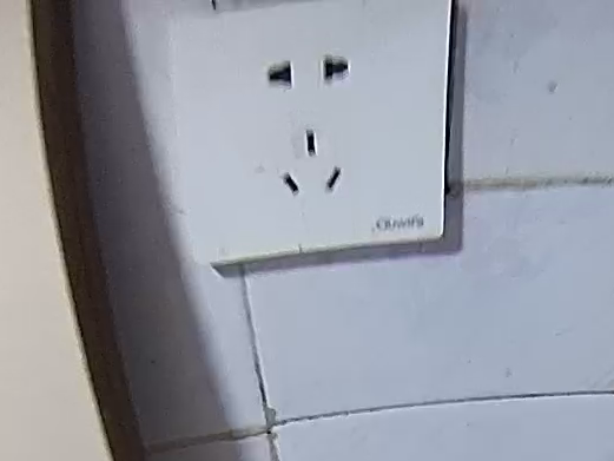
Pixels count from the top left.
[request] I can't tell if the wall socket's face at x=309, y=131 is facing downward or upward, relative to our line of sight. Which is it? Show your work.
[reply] Normal (right, down, forward): x=-0.07, y=0.39, z=-0.92
Result: Downward
